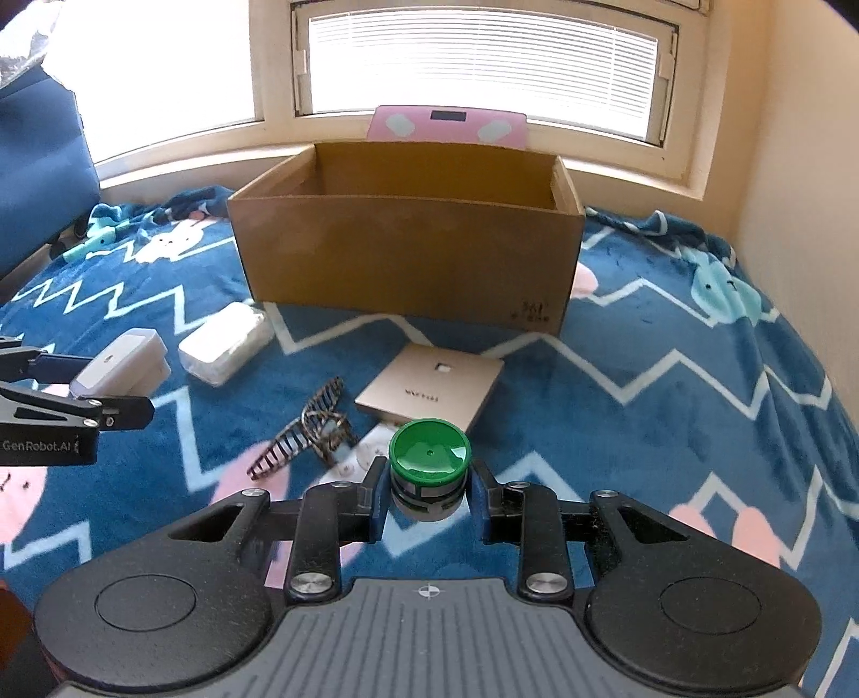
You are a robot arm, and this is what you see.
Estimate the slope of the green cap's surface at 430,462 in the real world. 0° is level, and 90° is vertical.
7 degrees
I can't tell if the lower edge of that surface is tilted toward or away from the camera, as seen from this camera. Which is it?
Toward the camera
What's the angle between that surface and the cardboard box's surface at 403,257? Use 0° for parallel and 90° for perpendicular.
80 degrees
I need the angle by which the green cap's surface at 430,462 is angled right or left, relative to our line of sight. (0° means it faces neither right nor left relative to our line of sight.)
Left by 1 degree
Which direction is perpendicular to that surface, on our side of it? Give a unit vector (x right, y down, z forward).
x=-0.02, y=-0.84, z=-0.55
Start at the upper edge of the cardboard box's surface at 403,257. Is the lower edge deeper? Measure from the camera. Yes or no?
Yes
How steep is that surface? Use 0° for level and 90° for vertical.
86 degrees
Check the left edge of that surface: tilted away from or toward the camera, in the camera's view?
Away from the camera
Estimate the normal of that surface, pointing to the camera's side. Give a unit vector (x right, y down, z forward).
x=-0.18, y=0.68, z=-0.71
